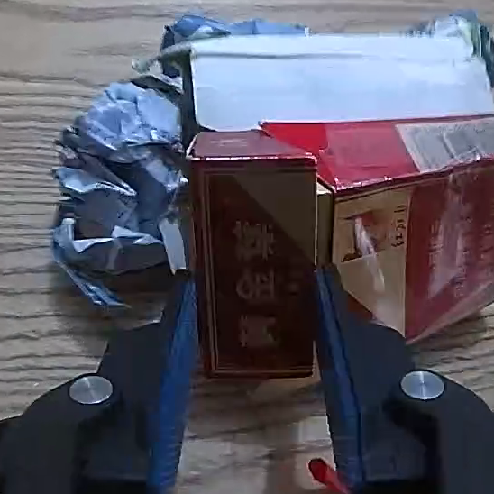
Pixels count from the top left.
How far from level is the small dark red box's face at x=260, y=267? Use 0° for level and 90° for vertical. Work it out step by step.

Normal (right, down, forward): (0.02, 0.38, -0.93)
Up: (0.15, -0.43, -0.89)
Result: 48 degrees.

